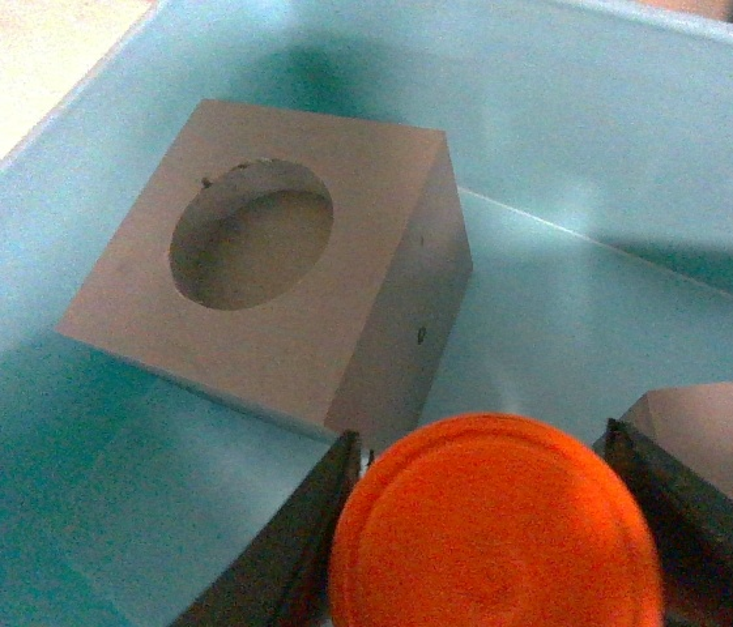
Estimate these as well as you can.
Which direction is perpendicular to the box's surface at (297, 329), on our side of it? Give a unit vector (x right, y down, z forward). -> [-0.25, -0.42, -0.87]
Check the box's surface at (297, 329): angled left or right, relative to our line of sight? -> left
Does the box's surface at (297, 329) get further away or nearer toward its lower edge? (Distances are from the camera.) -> nearer
